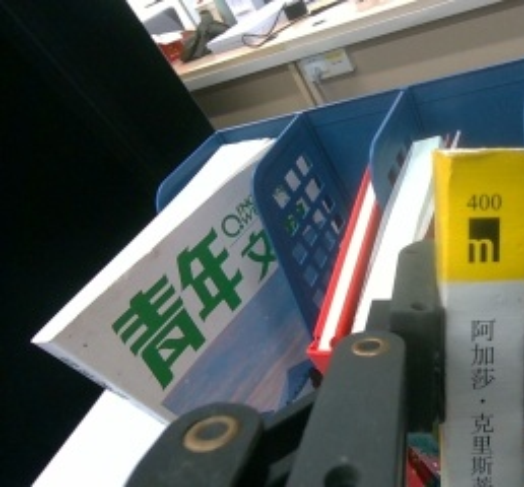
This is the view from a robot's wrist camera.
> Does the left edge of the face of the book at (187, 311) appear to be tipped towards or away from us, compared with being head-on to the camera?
towards
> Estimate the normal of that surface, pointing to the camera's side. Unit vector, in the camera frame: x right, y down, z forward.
x=0.58, y=0.04, z=-0.82
